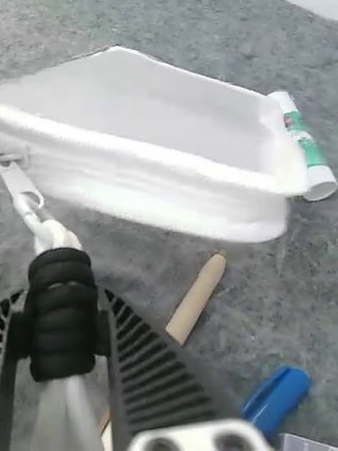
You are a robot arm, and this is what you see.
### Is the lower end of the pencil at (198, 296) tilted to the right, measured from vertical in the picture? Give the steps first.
Ends: lower (172, 338); upper (223, 255)
Result: No

